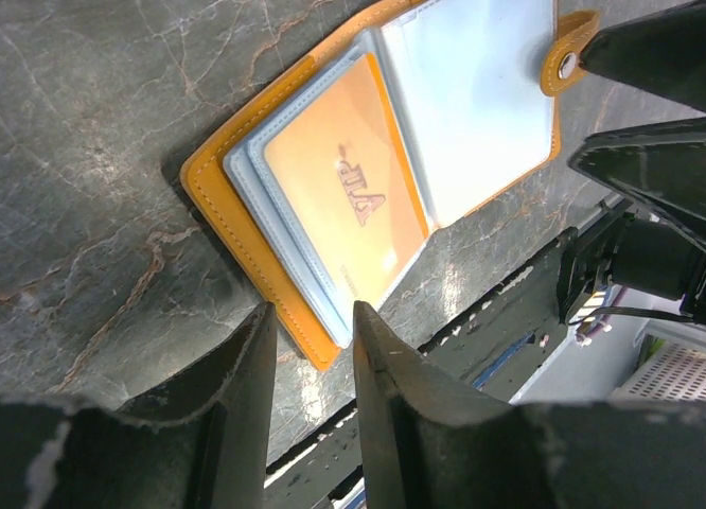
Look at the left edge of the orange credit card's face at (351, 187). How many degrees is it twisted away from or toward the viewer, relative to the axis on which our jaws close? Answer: toward the viewer by 42 degrees
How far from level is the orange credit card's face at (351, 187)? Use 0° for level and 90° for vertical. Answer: 2 degrees
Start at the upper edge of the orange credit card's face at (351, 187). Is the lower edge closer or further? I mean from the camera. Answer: further
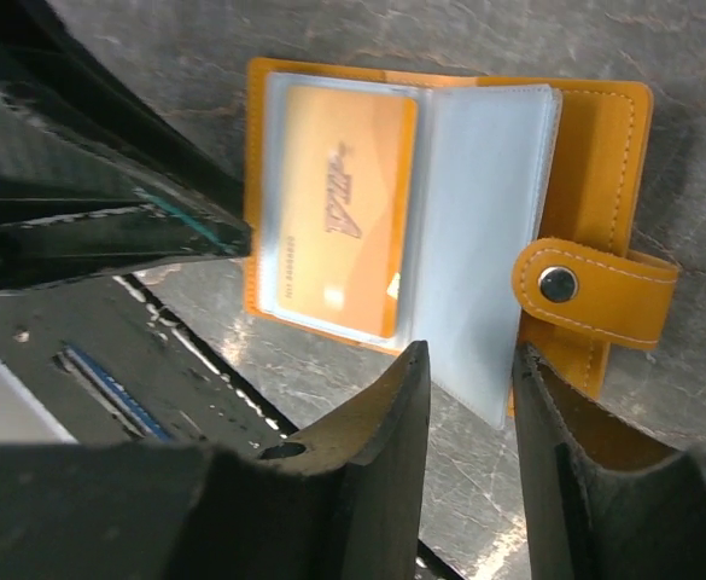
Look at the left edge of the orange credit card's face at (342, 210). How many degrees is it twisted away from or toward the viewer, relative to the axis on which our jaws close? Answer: away from the viewer by 23 degrees
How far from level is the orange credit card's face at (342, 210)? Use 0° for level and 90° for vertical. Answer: 1 degree
